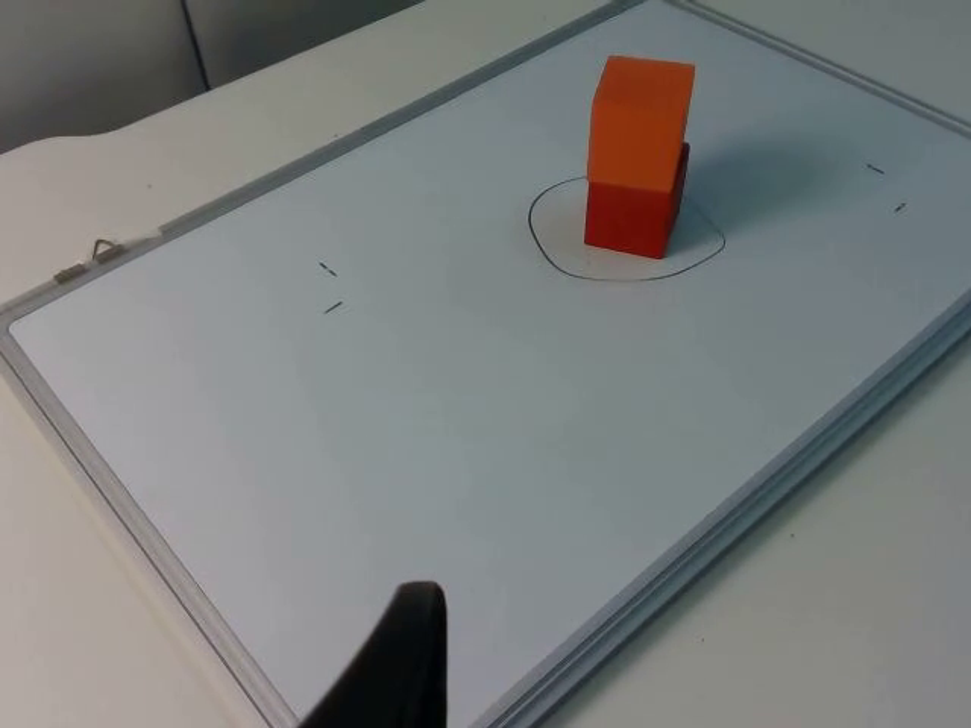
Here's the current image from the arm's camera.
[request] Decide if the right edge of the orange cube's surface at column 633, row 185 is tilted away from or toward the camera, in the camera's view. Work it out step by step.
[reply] Normal (right, down, forward): [-0.31, 0.73, -0.61]
Result: toward
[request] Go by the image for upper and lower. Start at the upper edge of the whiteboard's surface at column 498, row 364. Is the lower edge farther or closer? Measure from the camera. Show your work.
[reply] Normal (right, down, forward): [-0.04, -0.67, -0.74]
Result: closer
